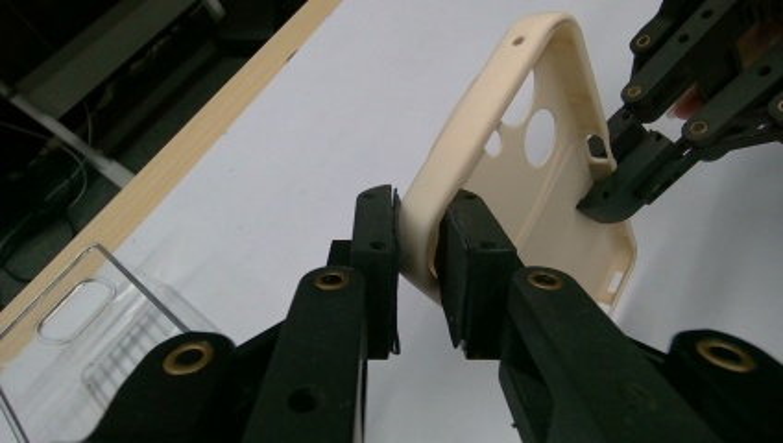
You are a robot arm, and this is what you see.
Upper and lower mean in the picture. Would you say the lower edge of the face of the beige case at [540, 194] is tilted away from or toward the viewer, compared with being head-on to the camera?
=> away
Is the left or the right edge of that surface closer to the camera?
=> left
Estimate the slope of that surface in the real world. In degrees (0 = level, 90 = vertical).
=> 68 deg
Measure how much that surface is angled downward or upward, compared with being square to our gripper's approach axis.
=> 0 deg
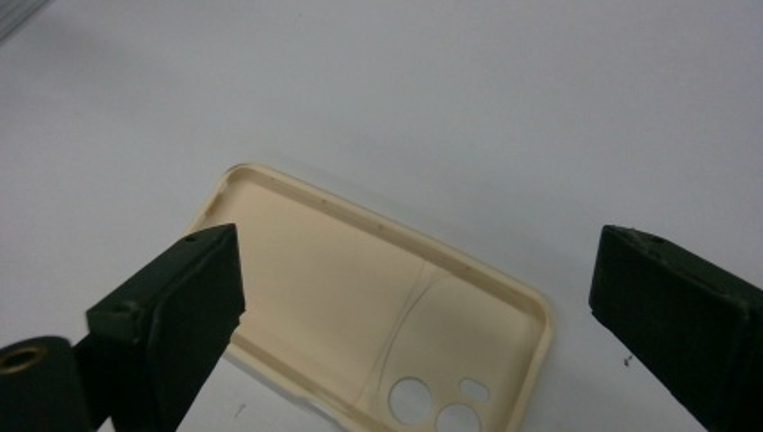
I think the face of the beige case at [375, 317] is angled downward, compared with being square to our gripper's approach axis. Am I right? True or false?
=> false
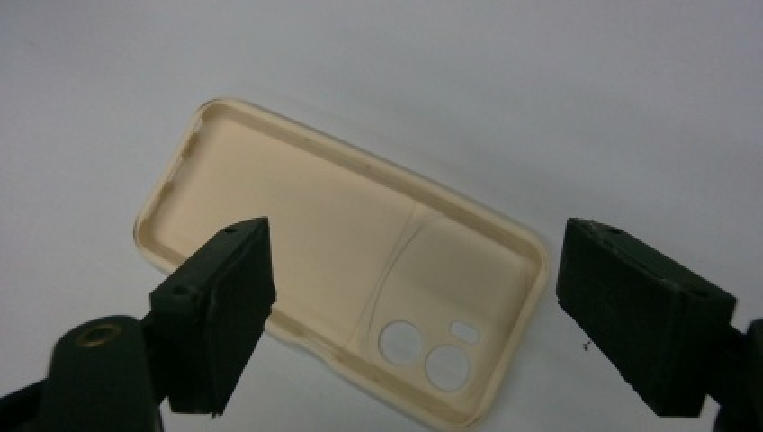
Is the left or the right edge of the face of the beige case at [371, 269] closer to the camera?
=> right
